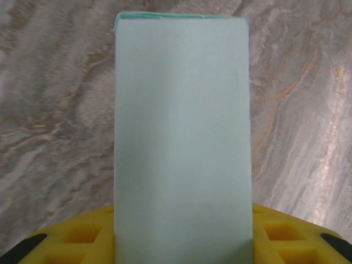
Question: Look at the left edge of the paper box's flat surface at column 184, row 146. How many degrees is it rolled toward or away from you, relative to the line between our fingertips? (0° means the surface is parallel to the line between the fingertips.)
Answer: 1° toward

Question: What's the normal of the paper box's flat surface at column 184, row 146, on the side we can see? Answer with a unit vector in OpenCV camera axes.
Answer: (-0.01, -0.04, -1.00)

